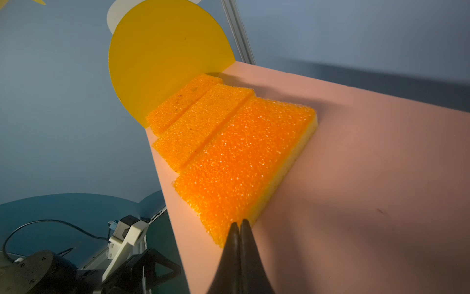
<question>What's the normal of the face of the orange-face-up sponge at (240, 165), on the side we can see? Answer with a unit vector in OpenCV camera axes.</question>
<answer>x=-0.39, y=-0.60, z=-0.69</answer>
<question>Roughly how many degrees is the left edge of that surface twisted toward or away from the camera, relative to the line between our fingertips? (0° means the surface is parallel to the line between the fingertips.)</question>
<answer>23° away</answer>
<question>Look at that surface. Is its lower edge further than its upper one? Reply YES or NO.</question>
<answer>NO</answer>
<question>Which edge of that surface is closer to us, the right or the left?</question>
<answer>right</answer>
